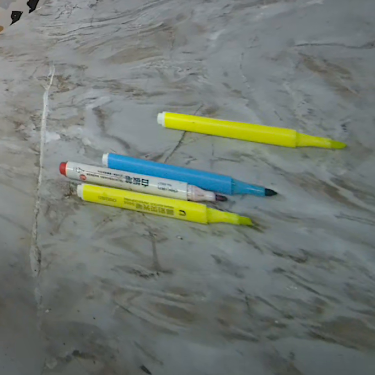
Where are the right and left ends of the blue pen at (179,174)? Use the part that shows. (277,195) and (102,158)
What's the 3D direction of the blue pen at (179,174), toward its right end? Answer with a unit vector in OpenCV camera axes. (0.98, 0.15, -0.09)
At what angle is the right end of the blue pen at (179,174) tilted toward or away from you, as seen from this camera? 6° toward
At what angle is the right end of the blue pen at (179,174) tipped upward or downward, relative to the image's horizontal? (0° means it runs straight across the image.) 12° down
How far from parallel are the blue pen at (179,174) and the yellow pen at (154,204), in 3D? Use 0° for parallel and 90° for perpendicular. 6°
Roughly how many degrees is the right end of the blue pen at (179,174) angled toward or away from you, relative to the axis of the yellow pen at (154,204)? 4° toward
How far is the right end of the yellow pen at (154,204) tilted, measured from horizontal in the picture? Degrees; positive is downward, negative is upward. 11
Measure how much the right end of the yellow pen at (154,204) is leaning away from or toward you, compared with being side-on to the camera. 5° toward
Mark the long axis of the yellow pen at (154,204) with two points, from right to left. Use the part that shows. (251,223) and (76,190)
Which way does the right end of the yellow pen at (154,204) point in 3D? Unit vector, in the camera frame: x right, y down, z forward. (1.00, 0.07, -0.03)
